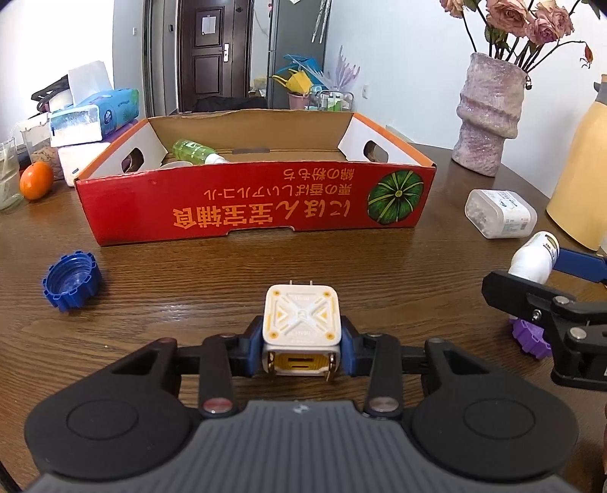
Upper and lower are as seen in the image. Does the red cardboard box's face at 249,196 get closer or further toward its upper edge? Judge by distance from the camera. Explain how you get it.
Normal (right, down, forward): x=0.20, y=0.66, z=-0.72
Result: closer

